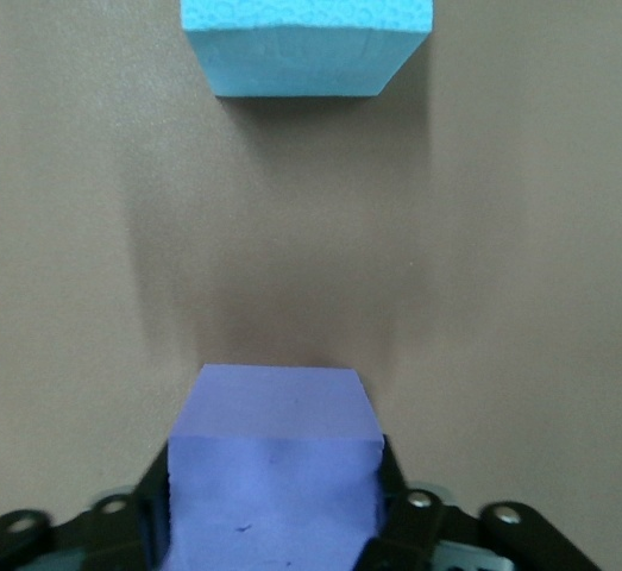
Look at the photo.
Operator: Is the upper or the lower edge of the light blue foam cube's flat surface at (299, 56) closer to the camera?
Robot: Upper
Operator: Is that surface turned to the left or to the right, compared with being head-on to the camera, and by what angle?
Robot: Right by 3 degrees
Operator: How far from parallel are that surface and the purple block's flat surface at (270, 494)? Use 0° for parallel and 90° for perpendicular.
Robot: 87 degrees
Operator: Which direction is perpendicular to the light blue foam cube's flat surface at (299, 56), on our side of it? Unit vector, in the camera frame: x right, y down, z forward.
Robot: (0.02, 0.99, 0.13)
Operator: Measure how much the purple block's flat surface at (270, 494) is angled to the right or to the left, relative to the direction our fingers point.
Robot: Right by 3 degrees
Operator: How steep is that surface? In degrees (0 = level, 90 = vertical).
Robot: 6 degrees
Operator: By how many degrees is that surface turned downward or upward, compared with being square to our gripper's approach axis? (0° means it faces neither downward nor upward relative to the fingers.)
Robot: Up by 2 degrees
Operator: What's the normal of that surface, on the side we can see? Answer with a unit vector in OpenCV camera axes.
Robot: (0.06, 0.07, -1.00)
